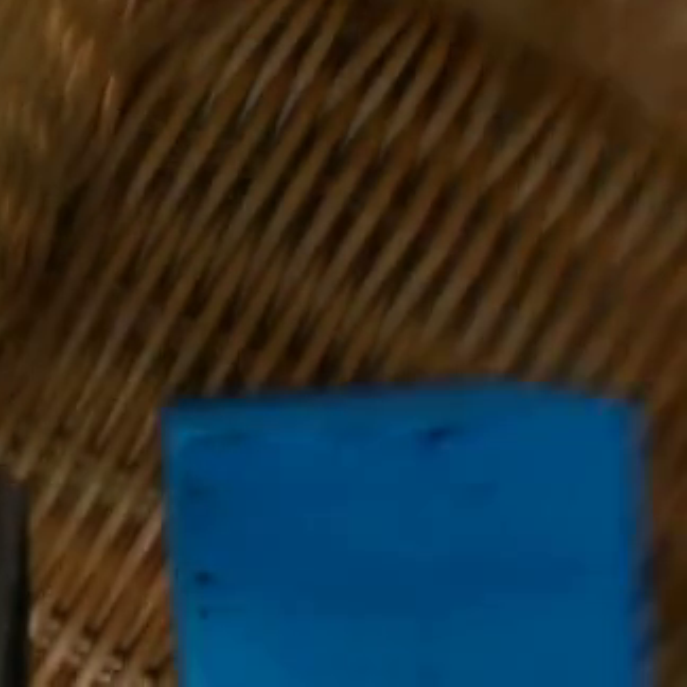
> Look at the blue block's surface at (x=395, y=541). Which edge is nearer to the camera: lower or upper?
Upper.
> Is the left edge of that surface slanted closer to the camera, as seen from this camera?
Yes.
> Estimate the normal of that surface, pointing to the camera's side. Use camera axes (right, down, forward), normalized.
(0.22, 0.07, -0.97)
